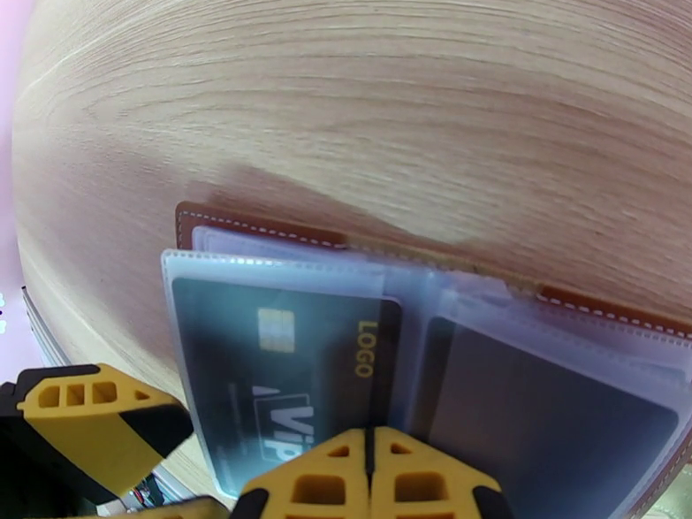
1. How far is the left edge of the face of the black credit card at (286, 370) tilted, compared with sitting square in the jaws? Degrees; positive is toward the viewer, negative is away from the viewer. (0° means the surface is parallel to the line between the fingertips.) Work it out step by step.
Normal (right, down, forward): x=-0.13, y=0.33, z=-0.94
Line between the fingertips: x=1.00, y=-0.01, z=-0.05
Result: -5
